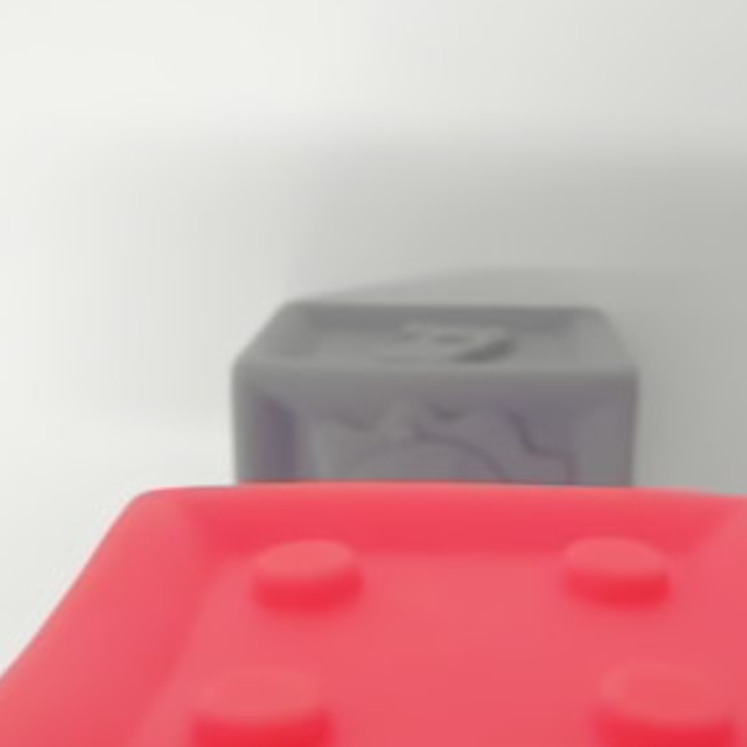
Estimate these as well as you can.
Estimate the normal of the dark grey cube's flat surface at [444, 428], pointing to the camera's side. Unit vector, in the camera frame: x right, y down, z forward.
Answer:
(-0.12, 0.25, -0.96)
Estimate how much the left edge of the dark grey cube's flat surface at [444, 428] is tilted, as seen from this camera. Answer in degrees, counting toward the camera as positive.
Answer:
-4
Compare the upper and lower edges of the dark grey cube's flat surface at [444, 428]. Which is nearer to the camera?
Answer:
the upper edge
